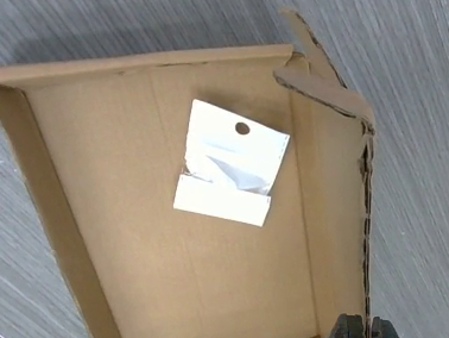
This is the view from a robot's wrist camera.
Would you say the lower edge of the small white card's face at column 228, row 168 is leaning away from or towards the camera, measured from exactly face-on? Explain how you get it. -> Normal (right, down, forward): [0.01, 0.36, -0.93]
Result: Away.
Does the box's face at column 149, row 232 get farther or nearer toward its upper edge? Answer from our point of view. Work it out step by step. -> Normal (right, down, forward): [0.05, 0.29, -0.96]
Result: Nearer.
